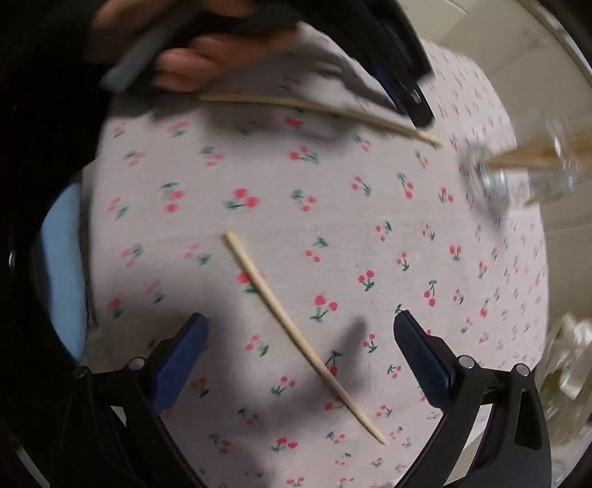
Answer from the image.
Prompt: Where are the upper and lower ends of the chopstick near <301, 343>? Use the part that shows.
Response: <226, 231> and <386, 445>

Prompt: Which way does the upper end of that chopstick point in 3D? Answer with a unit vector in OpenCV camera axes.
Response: (-0.55, -0.83, 0.05)

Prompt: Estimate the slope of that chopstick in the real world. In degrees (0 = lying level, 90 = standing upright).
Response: 0°

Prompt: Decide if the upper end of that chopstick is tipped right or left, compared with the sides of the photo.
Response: left

